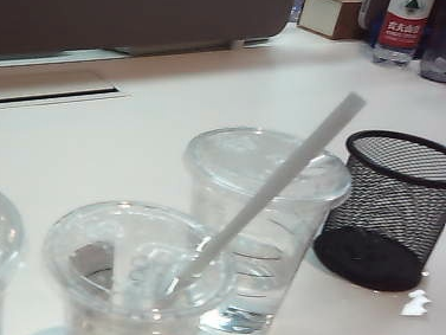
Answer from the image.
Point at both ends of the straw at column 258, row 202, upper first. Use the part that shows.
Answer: column 360, row 96 and column 167, row 296
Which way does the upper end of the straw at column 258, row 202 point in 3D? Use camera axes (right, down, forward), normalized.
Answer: [0.62, -0.74, -0.26]
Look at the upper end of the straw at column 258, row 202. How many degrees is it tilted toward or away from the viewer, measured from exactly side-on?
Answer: toward by 16 degrees
